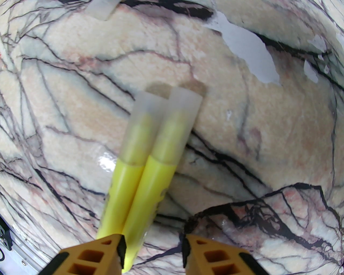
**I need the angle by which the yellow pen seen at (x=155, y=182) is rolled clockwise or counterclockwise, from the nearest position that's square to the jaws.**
clockwise by 20°

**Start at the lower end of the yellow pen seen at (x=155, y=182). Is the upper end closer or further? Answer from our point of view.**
closer

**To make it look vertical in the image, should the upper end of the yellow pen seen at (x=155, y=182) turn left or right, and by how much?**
turn it left by 20°

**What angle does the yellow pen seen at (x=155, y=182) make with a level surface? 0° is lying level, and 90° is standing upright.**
4°

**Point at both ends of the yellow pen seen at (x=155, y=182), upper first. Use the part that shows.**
(x=187, y=89) and (x=121, y=270)

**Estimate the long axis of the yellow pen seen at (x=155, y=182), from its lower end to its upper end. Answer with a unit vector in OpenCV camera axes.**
x=0.33, y=-0.94, z=-0.10

